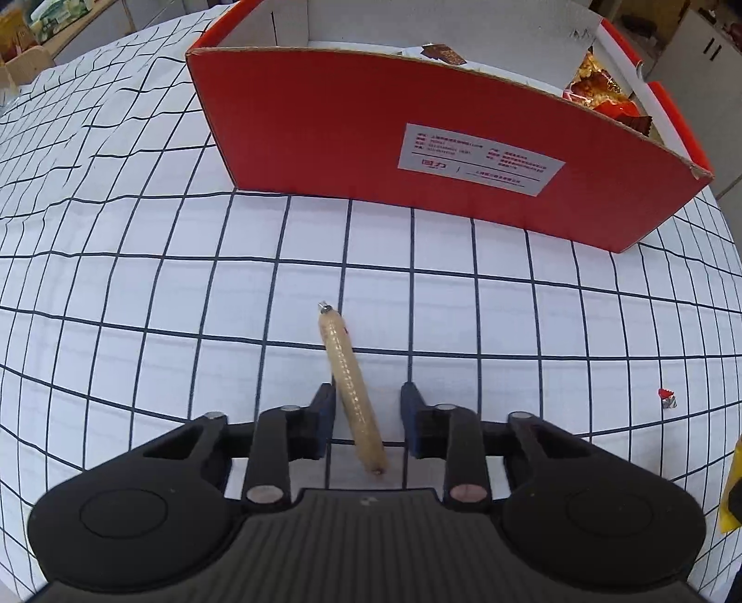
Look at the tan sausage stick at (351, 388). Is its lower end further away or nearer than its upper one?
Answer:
nearer
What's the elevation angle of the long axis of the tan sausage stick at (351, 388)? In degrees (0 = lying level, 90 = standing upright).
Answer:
4 degrees
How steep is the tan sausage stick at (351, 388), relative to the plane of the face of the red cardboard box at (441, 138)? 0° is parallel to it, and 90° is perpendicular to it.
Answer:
64 degrees
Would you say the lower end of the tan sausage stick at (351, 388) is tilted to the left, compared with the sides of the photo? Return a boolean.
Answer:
false
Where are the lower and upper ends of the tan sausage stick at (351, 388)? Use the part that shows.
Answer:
(381, 474) and (323, 301)
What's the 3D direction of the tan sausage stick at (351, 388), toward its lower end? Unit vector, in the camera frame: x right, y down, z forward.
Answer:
[0.32, 0.88, -0.35]
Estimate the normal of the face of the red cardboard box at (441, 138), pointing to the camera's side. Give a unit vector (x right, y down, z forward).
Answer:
[-0.12, 0.95, -0.28]
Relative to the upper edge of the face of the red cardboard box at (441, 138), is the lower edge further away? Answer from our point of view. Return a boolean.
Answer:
true
